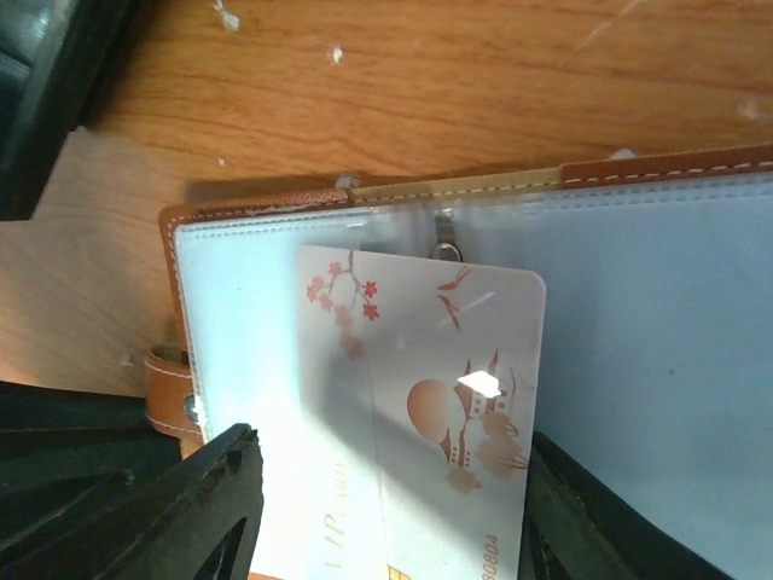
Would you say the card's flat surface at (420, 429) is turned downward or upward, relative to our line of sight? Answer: Downward.
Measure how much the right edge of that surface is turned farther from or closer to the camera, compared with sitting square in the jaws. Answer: Closer to the camera by 29°.
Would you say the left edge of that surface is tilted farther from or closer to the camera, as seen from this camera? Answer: Farther from the camera.
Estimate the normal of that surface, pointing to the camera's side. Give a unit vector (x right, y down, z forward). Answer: [-0.49, 0.16, -0.85]
